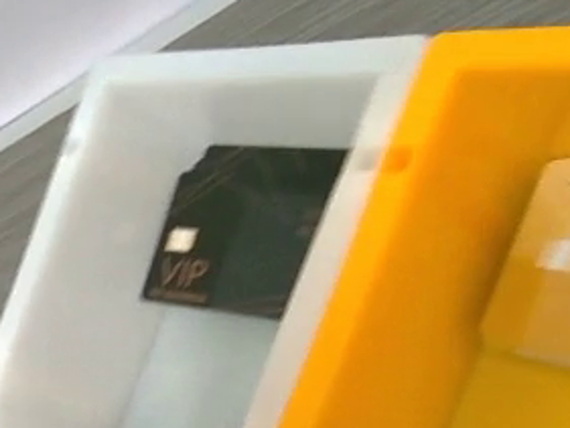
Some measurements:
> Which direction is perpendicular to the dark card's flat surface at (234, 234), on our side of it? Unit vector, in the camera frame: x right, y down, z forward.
[-0.44, -0.31, -0.84]
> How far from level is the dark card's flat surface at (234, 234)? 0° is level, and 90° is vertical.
5°
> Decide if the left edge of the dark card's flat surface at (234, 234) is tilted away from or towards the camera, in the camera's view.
away from the camera
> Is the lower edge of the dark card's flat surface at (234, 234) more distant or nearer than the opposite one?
nearer
